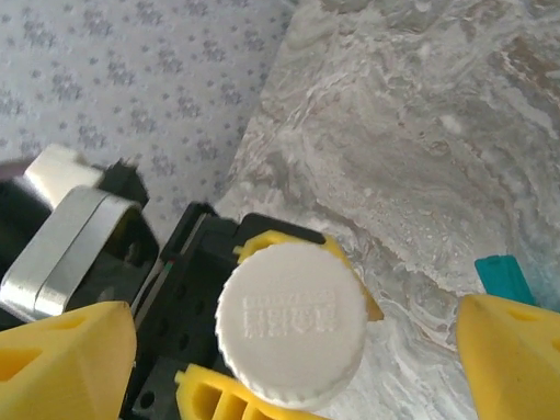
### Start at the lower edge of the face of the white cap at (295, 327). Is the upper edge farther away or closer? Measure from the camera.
farther away

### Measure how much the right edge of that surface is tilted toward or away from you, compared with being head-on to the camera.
2° toward

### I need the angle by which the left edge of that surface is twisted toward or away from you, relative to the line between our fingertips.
2° away

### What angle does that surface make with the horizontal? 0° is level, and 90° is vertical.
48°

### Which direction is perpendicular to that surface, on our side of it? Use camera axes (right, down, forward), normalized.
(-0.07, -0.39, -0.92)

